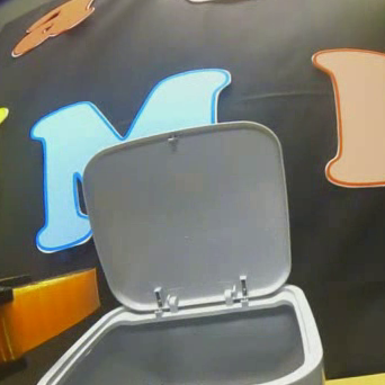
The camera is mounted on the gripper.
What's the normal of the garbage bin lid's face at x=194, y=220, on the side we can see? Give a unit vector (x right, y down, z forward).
x=-0.19, y=0.09, z=-0.98
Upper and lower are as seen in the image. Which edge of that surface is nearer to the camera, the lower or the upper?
upper
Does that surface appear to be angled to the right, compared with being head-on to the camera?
no
